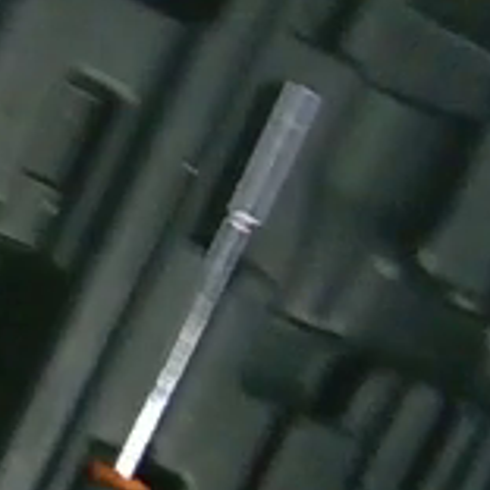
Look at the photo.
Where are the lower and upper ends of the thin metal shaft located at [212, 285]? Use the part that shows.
[122, 475] and [306, 85]
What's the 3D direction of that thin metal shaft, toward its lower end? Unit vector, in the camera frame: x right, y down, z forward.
(-0.37, 0.92, -0.15)
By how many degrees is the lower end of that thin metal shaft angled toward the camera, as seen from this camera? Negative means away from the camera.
7
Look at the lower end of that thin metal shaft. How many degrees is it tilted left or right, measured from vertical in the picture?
25 degrees left.
